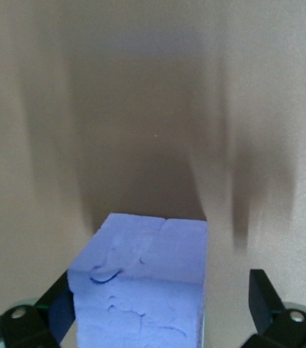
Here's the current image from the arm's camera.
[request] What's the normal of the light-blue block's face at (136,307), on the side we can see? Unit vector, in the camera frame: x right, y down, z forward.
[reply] x=-0.24, y=0.24, z=-0.94
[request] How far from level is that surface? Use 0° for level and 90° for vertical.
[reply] 5°
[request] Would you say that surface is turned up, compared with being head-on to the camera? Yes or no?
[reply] no
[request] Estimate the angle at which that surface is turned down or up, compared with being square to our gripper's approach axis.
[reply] down by 10°
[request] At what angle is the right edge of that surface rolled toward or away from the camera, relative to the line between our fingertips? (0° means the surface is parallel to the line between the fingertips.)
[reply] toward the camera by 7°
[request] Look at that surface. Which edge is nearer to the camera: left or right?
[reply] the right edge
